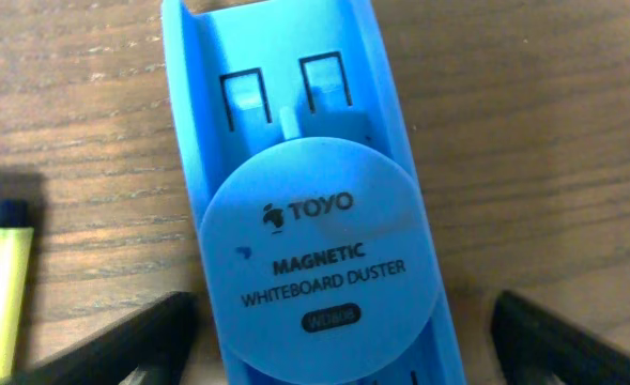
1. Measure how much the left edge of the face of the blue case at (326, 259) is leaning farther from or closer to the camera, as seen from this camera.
0°.
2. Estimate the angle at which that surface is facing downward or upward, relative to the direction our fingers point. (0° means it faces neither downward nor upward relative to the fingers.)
Up by 28°.
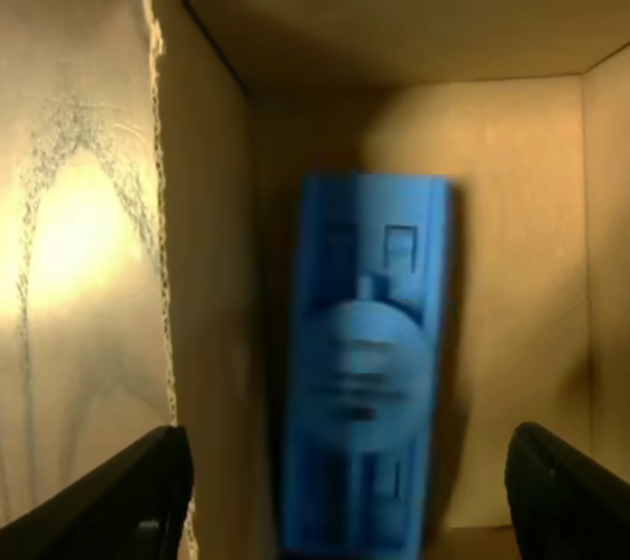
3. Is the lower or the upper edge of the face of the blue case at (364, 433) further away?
Lower.
